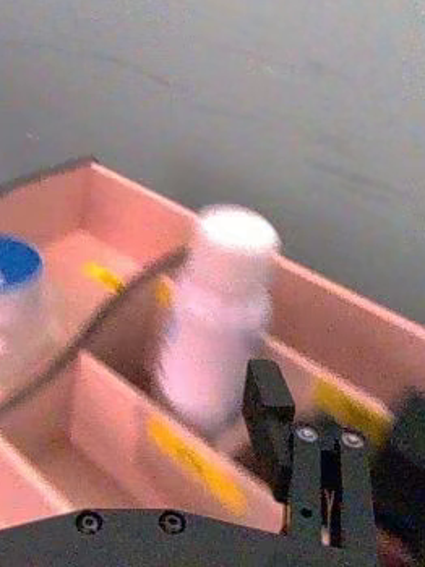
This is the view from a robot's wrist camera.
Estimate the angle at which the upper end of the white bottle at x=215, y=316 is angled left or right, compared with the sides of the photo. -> 14 deg right
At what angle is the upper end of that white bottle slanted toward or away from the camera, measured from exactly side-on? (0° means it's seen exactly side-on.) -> 33 deg toward
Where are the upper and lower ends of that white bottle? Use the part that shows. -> x=242, y=207 and x=186, y=430
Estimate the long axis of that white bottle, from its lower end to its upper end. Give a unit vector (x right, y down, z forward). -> (0.21, -0.85, -0.48)
